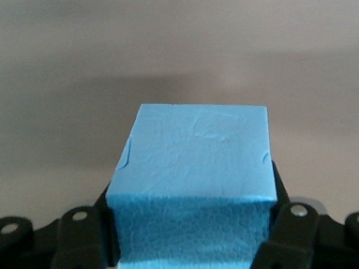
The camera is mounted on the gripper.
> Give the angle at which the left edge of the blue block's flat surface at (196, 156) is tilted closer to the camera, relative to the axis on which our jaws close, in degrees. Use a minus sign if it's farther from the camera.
1
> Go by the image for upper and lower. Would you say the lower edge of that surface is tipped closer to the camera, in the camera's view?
yes
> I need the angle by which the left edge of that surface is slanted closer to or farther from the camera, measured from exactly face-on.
farther by 2 degrees
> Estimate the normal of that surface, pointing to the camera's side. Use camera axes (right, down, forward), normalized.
(-0.04, -0.82, -0.57)
